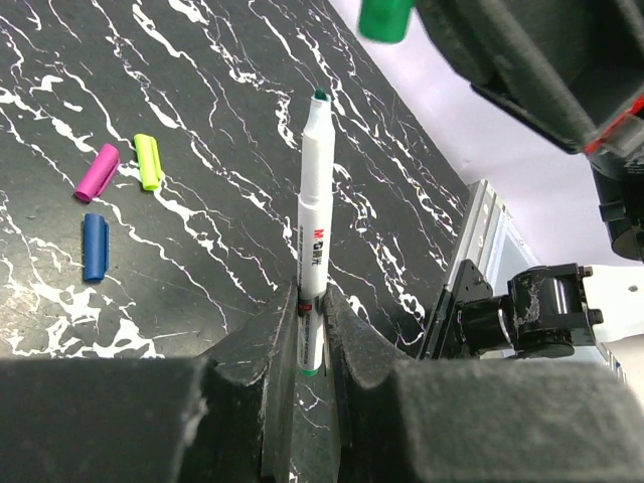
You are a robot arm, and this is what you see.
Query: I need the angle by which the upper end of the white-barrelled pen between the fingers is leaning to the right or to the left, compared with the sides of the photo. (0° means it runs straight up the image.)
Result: to the right by 3°
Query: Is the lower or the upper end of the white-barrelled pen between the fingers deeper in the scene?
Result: the lower end
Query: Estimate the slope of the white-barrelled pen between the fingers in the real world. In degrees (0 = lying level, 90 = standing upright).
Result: 47°
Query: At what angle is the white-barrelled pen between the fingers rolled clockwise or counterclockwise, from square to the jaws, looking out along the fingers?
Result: clockwise by 2°
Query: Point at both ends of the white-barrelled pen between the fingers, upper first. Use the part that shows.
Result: (322, 89) and (307, 374)
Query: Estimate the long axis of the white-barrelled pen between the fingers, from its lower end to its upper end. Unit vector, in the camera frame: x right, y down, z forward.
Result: (0.05, -0.75, -0.66)
